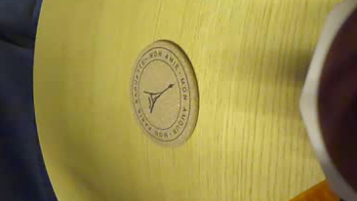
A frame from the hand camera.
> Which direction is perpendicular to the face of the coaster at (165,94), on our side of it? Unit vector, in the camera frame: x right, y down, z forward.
[-0.75, 0.07, -0.66]
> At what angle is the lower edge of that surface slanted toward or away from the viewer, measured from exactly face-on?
away by 4°
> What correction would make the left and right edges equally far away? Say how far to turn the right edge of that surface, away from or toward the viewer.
turn it away from the viewer by 51°
